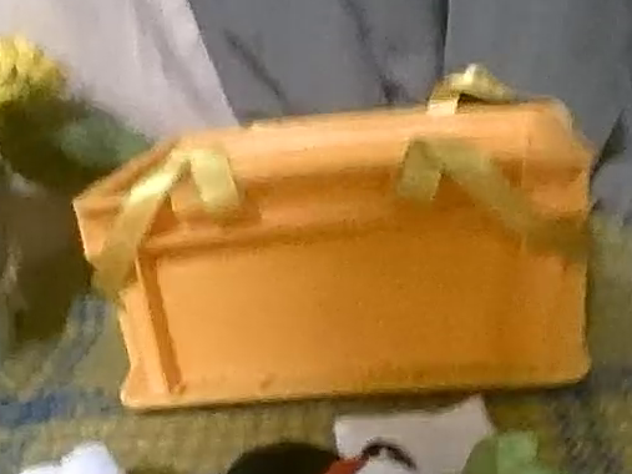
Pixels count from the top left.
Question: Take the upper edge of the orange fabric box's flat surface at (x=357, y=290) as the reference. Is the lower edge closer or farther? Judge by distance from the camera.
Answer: farther

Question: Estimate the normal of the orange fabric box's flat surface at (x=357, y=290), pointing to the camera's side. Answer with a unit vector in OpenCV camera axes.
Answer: x=-0.15, y=0.39, z=-0.91

